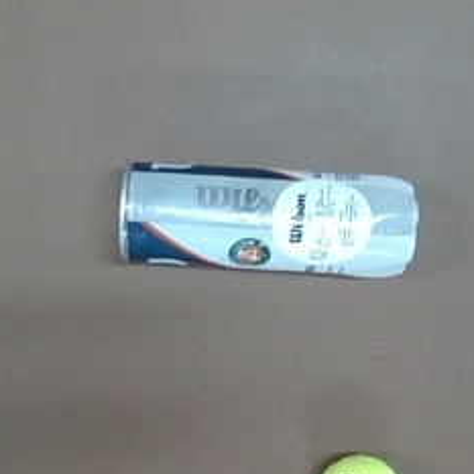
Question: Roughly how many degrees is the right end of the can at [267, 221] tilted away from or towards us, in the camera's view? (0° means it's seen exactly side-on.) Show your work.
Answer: Ends: right [417, 229]; left [120, 213]
Axis, left to right (right, down, forward): x=1.00, y=0.05, z=0.02
Result: away from us by 4°

